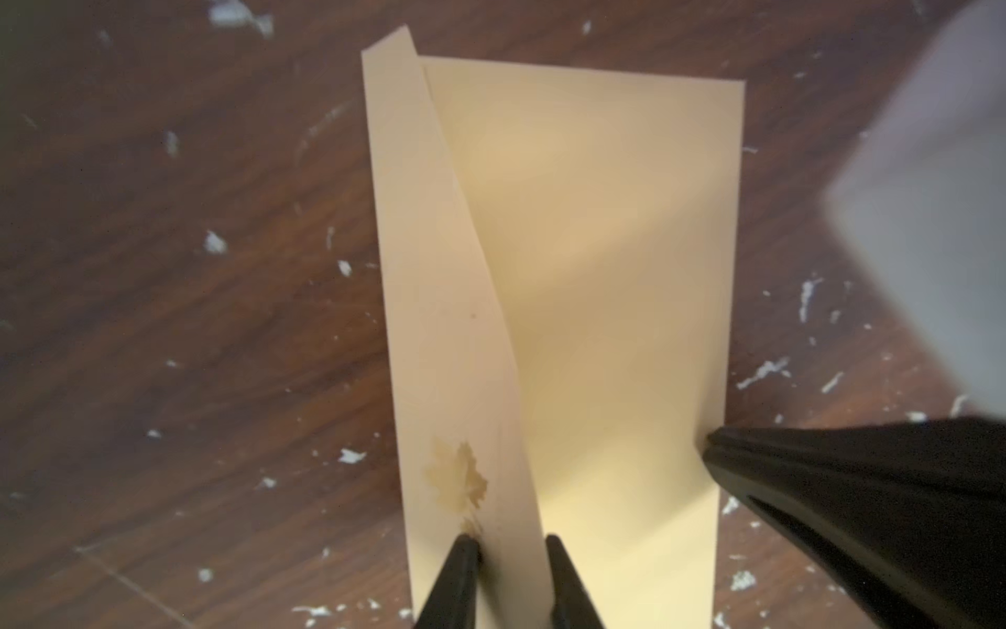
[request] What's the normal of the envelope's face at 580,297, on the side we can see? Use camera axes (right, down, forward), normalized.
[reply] (0.16, 0.10, -0.98)
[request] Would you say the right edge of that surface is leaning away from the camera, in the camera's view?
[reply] yes
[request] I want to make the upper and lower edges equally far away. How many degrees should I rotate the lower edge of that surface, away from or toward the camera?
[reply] turn it 4° toward the camera
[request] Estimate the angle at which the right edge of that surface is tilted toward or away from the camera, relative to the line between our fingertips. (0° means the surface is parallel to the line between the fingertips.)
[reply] 9° away from the camera
